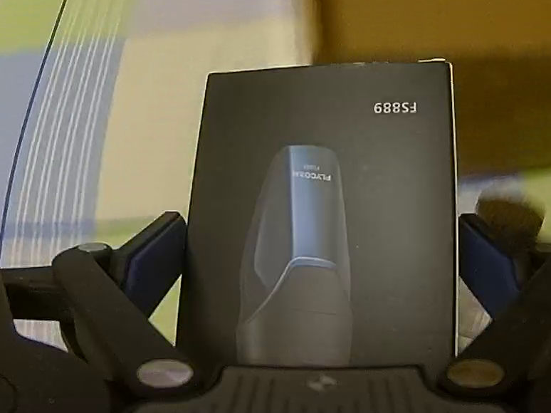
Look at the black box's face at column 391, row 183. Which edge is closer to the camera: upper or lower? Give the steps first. Normal (right, down, forward): (-0.21, -0.30, -0.93)
Result: The lower edge.
